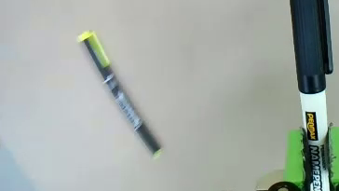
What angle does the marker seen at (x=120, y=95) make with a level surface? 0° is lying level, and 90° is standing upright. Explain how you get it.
Ends: upper (x=85, y=31); lower (x=159, y=156)
Axis, lower to upper (right, down, forward): [-0.51, -0.84, -0.18]
Up: [-0.37, 0.39, -0.84]
Result: 1°.
